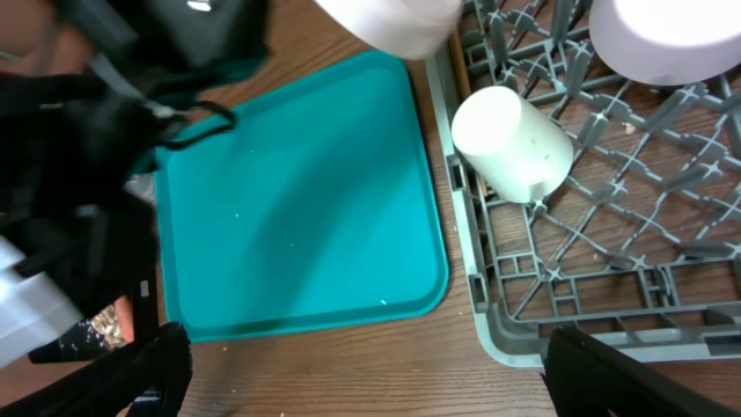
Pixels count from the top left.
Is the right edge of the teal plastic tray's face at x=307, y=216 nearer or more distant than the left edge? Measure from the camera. nearer
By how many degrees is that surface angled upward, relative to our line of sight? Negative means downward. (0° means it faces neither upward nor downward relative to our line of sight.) 4
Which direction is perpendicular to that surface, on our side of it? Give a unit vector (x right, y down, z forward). (-0.39, -0.08, -0.92)
